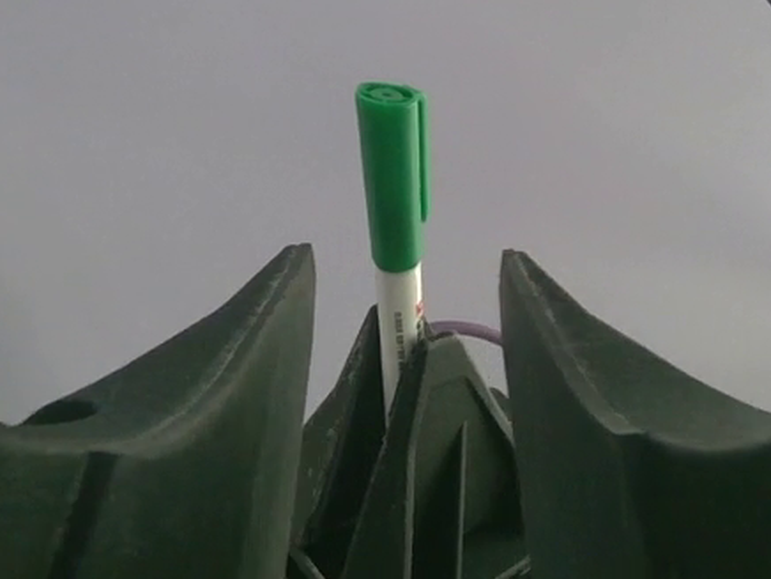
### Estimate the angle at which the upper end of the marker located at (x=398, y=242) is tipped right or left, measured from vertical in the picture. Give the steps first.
Ends: upper (x=397, y=83); lower (x=399, y=407)
Result: 0 deg

